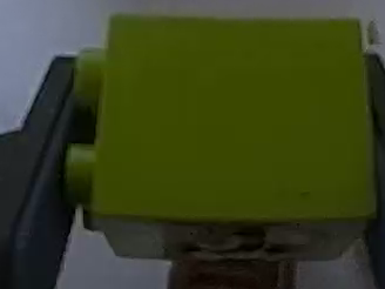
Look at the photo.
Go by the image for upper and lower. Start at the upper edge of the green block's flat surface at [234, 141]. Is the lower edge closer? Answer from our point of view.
yes

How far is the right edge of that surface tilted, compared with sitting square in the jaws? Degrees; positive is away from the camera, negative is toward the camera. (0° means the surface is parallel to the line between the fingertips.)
-2

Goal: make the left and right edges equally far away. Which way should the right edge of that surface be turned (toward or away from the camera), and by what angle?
0 deg

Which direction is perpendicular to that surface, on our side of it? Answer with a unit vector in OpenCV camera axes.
x=-0.05, y=-0.30, z=-0.95

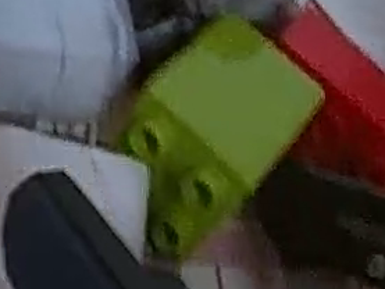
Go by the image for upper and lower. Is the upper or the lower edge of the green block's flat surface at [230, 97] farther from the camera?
upper

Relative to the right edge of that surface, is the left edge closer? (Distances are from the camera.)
yes

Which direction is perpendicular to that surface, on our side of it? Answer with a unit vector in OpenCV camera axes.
x=0.43, y=-0.55, z=-0.72

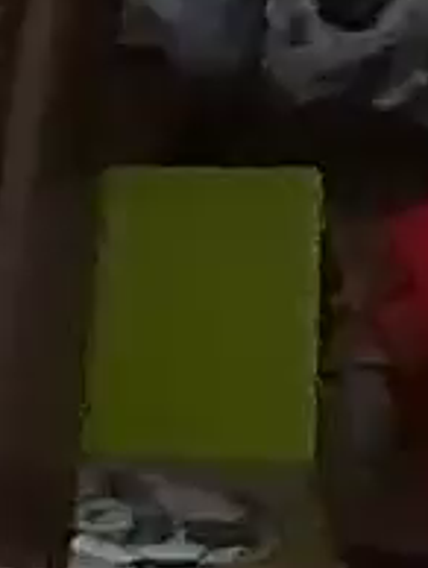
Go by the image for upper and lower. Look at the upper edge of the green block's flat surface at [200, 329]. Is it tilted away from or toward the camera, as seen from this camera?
away

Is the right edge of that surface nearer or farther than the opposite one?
nearer

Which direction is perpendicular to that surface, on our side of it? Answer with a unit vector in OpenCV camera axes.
x=-0.15, y=-0.43, z=-0.89

